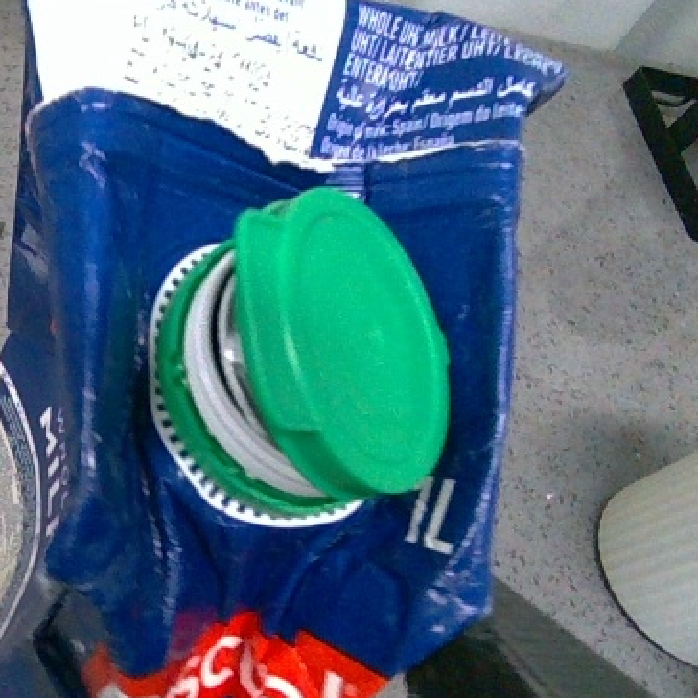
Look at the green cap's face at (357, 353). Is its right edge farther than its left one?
yes

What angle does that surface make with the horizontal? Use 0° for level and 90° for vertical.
22°

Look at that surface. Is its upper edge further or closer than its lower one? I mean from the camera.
further

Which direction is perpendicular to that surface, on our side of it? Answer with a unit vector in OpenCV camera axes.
(0.73, -0.29, -0.62)

